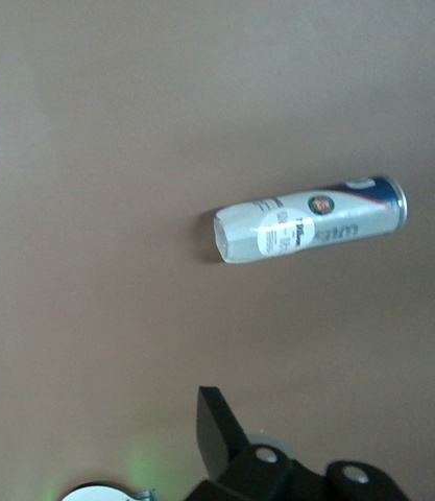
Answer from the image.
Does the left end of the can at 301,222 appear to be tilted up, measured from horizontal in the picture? no
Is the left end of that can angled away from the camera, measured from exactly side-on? no
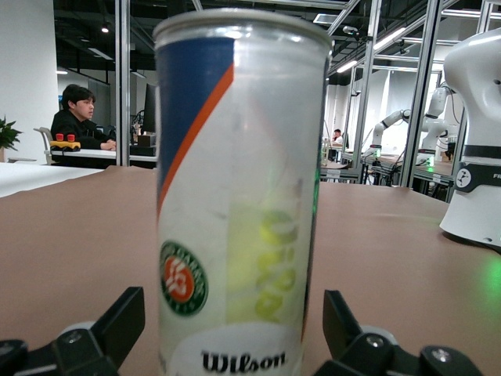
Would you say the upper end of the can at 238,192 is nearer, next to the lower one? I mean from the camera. yes
